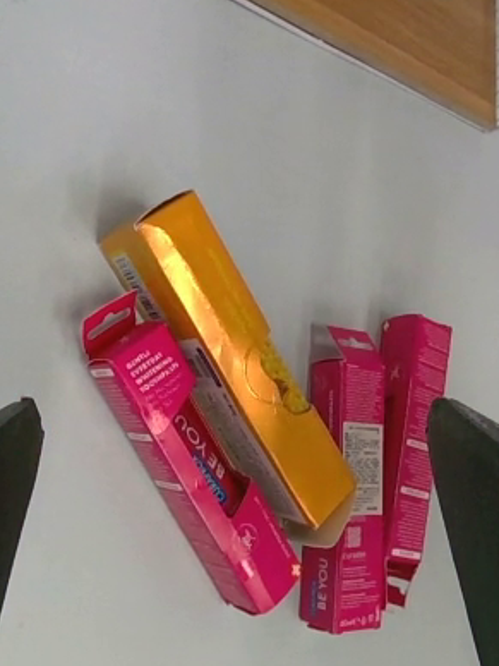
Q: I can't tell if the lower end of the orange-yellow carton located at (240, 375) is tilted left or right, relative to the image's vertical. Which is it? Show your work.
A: Ends: lower (338, 542); upper (144, 212)
Result: Right
